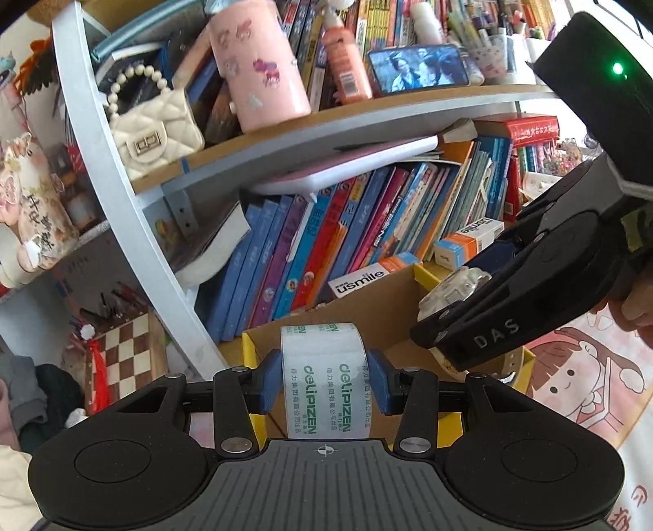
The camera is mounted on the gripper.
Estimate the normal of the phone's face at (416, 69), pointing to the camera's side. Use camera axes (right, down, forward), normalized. (0.11, 0.26, -0.96)
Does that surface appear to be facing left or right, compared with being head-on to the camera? right
